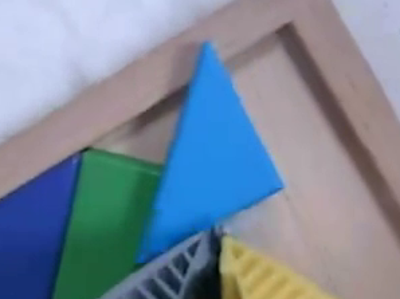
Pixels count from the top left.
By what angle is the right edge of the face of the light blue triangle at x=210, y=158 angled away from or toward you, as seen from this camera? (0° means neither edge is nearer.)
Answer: 2° away
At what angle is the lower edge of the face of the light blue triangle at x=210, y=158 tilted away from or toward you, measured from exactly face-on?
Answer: 3° away
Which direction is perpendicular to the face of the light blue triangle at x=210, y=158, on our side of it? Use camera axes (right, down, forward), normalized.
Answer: [0.02, 0.04, -1.00]
